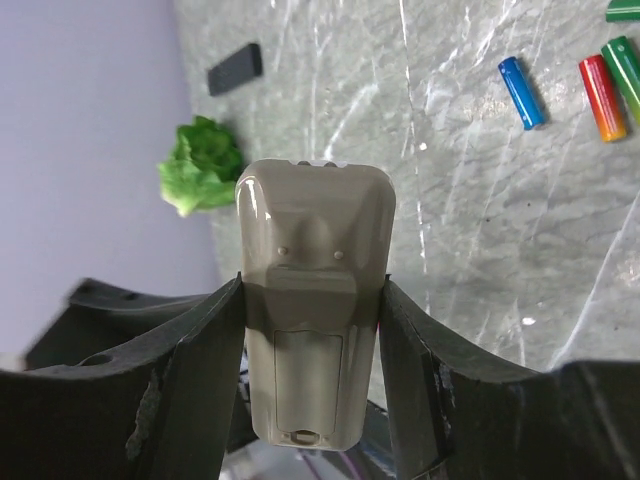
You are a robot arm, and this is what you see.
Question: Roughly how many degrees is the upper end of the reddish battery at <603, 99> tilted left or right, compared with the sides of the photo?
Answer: Left by 17°.

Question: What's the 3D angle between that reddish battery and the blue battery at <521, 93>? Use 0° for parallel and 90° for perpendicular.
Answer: 7°.

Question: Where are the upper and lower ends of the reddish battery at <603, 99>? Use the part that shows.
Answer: <590, 56> and <615, 140>

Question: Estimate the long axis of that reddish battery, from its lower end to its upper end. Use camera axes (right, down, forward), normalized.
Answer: (-0.25, -0.97, 0.06)

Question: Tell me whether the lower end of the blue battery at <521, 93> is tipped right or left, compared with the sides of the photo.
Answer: Right.

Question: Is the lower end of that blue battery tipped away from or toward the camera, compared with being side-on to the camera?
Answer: Toward.

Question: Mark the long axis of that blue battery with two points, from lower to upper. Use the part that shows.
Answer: <537, 126> and <505, 59>

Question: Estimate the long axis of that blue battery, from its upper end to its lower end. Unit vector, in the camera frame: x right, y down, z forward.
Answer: (0.33, 0.93, -0.15)

